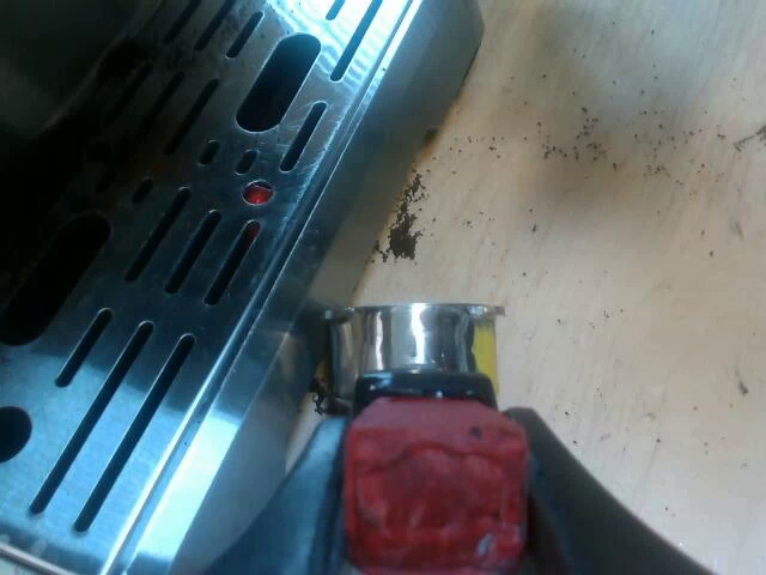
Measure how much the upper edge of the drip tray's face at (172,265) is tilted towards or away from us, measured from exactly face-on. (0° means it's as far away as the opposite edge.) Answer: Away by 35 deg
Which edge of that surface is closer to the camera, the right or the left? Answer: Right
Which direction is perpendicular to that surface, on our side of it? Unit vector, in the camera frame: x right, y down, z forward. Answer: x=-0.07, y=-0.52, z=-0.85
